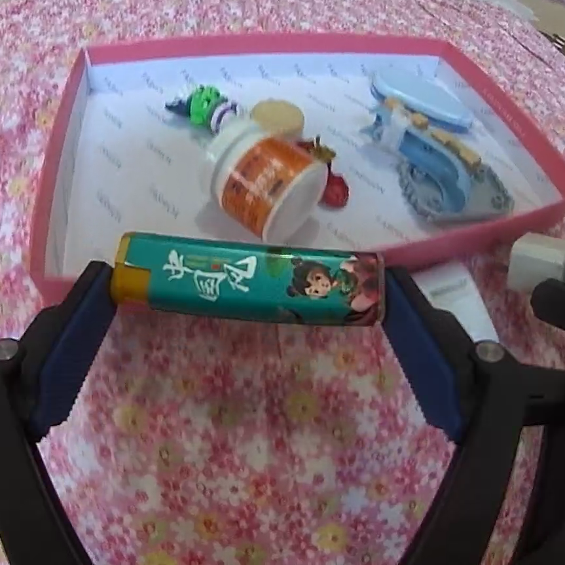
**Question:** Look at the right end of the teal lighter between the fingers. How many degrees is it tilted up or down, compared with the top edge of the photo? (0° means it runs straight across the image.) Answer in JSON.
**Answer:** {"direction": "down", "degrees": 6}

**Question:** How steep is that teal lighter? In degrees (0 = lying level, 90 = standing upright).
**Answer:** 5 degrees

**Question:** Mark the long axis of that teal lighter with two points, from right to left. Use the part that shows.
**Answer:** (386, 293) and (113, 265)

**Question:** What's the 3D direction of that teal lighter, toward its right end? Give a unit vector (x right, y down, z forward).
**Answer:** x=1.00, y=0.09, z=0.03

